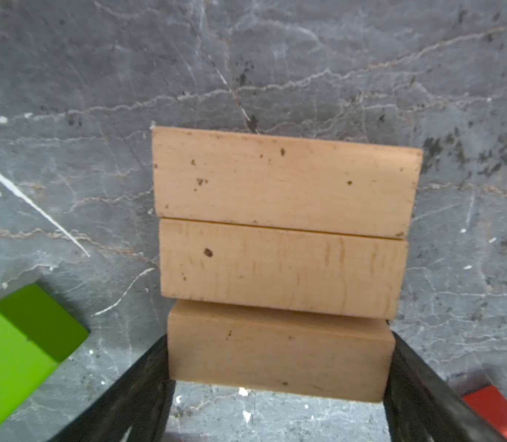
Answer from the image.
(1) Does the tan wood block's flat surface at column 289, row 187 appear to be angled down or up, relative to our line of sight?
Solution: Down.
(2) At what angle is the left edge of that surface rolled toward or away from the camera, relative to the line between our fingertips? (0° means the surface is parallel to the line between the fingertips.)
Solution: 3 deg away.
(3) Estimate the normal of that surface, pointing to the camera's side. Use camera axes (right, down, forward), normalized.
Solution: x=-0.13, y=0.27, z=-0.95
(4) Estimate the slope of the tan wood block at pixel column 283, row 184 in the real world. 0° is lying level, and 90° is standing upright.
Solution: 0 deg.
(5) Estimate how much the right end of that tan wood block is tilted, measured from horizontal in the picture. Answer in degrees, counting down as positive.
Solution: 6
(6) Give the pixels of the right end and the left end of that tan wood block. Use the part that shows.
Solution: column 416, row 197 and column 151, row 171
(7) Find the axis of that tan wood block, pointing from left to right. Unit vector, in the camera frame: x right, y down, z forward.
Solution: x=0.99, y=0.10, z=-0.11
